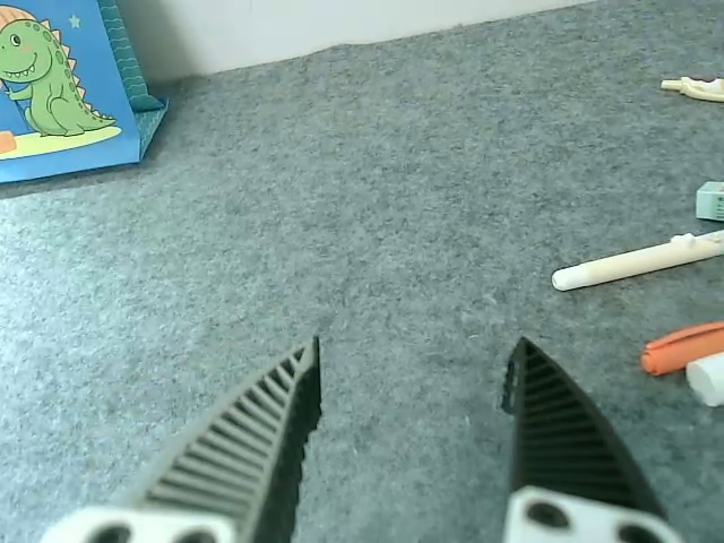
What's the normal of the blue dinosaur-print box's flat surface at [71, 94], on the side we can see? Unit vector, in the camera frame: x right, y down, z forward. x=-0.10, y=0.39, z=-0.92
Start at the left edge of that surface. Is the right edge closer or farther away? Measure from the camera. Closer.
